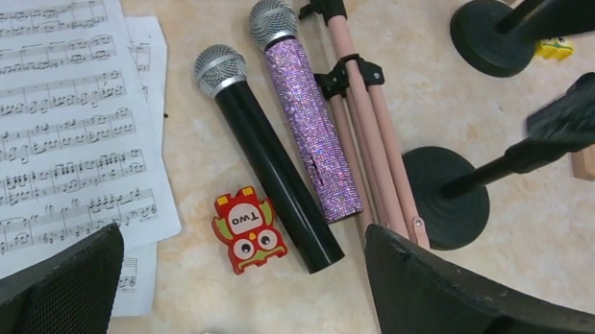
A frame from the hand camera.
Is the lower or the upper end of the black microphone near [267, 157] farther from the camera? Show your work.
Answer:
Ends: upper [207, 47]; lower [327, 266]
Axis, lower to upper (right, down, forward): [-0.48, -0.87, 0.12]
Result: upper
